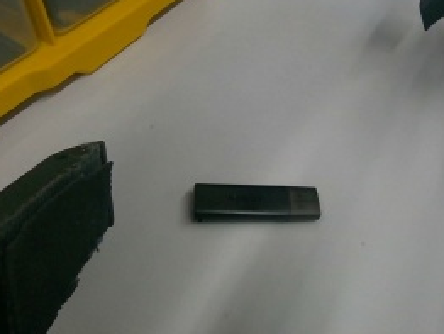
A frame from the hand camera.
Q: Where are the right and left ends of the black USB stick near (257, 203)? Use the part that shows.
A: (319, 205) and (194, 201)
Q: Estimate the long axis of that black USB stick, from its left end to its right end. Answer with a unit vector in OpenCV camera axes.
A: [0.99, 0.06, 0.08]
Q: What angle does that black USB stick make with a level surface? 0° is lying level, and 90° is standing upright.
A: 2°
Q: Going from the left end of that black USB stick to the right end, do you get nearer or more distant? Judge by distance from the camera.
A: More distant
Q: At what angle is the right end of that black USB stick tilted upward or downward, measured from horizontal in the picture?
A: Down by 2°
